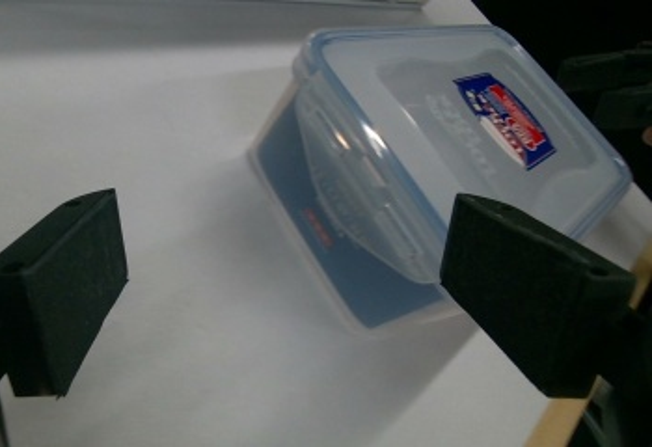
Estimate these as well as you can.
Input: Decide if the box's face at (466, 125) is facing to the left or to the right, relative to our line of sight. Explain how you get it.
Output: Normal (right, down, forward): [0.53, -0.44, -0.73]
Result: Right
